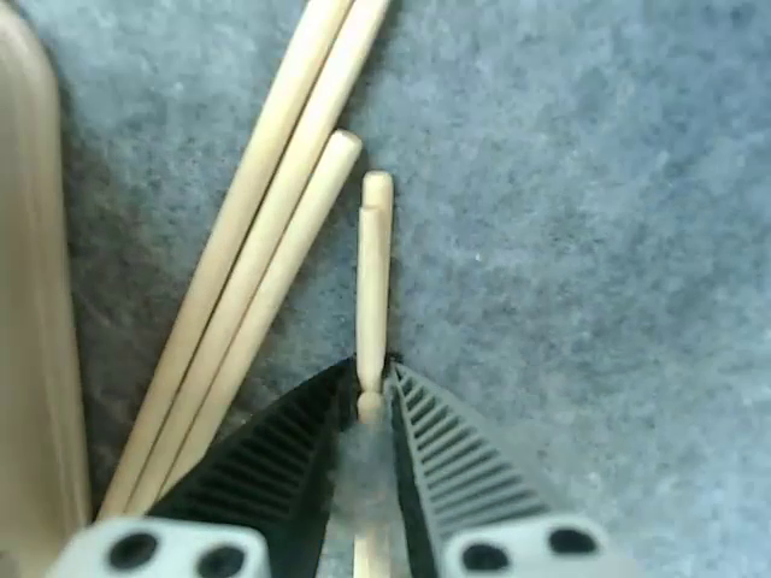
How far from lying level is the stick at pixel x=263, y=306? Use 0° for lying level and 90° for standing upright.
1°.

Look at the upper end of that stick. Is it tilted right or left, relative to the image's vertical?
Right.

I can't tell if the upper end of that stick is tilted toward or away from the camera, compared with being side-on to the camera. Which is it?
Toward.

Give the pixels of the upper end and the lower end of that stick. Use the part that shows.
x=353, y=135 and x=163, y=494

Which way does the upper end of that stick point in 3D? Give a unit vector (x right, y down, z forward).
x=0.49, y=-0.78, z=-0.39

